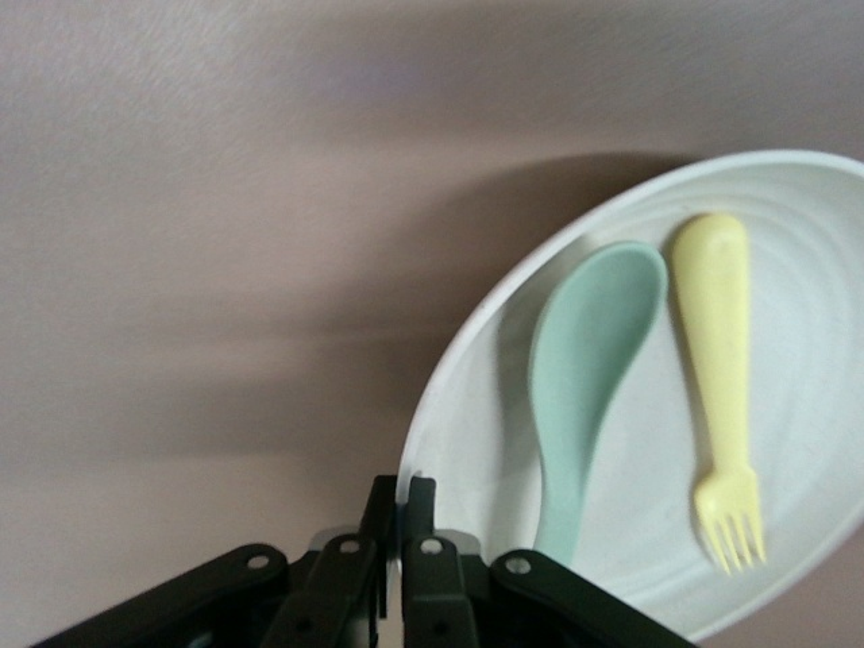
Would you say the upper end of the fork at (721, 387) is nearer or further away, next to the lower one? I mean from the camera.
nearer
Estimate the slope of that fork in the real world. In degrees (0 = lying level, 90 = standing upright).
2 degrees
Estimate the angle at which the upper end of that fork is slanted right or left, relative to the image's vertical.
left by 5 degrees
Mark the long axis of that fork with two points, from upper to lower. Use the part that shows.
(706, 214) and (737, 574)
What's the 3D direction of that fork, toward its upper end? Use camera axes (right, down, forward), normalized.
[-0.31, -0.85, -0.42]
